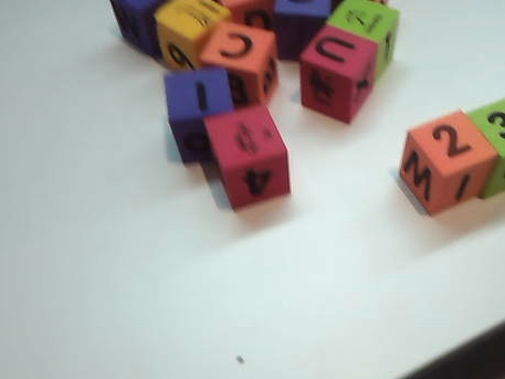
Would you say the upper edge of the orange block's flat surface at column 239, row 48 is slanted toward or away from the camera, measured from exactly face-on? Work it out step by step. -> Normal (right, down, forward): [-0.10, -0.59, -0.80]
Result: away from the camera
